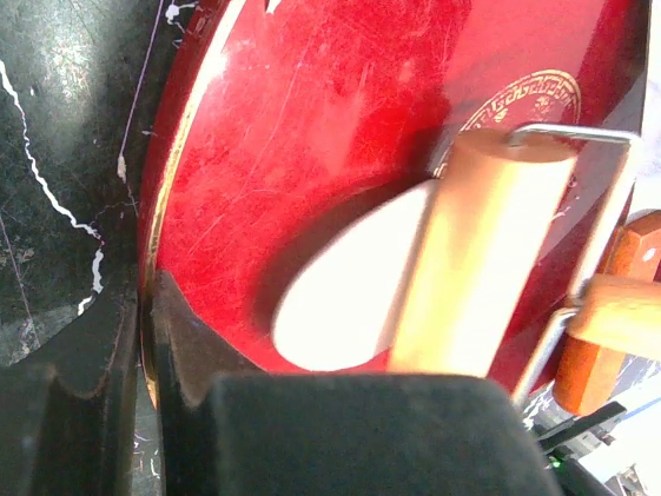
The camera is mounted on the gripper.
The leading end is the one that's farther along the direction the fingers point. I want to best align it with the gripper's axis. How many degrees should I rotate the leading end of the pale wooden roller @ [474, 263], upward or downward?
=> turn it 67 degrees down
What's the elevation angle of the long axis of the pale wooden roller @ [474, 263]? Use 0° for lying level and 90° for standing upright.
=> 5 degrees
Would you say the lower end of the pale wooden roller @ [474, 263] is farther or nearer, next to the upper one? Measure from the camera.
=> farther
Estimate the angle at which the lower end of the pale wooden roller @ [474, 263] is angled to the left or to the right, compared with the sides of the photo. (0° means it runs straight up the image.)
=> 21 degrees left
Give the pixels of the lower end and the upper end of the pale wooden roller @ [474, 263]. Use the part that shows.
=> [426, 388] and [523, 131]
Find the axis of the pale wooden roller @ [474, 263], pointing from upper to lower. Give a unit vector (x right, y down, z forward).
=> x=-0.19, y=0.86, z=0.48
